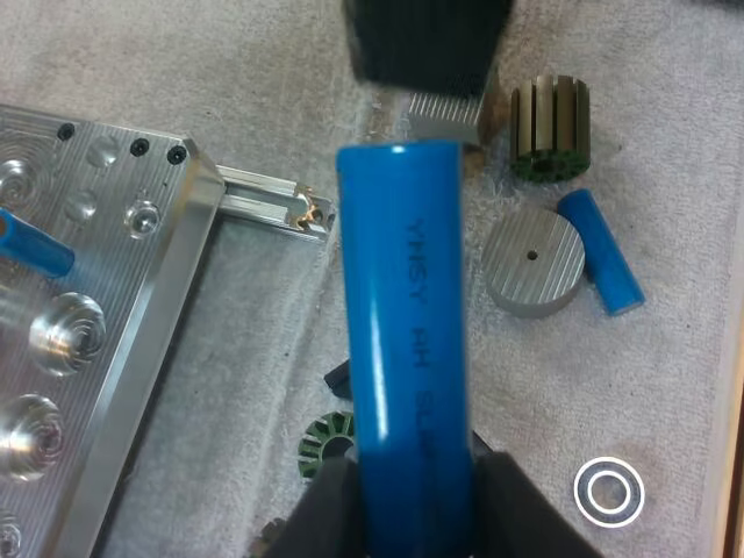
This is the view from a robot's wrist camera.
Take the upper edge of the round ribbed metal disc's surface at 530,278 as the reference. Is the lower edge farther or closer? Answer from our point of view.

Closer

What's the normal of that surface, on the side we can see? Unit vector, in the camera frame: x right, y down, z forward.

[-0.28, -0.29, -0.91]

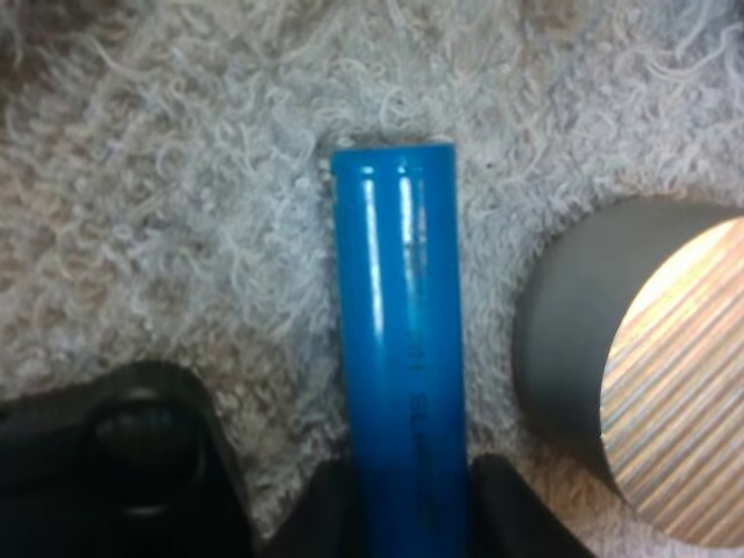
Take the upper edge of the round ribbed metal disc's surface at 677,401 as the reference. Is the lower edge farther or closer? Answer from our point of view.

Farther

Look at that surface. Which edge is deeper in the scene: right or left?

The right edge

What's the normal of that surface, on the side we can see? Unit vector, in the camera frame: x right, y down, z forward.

[0.19, 0.18, -0.97]

